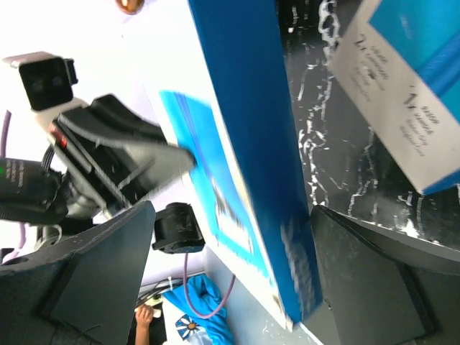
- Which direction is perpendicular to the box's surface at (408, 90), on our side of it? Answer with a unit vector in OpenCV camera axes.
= x=-0.92, y=0.19, z=-0.35
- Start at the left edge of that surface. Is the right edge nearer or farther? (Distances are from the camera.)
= Nearer
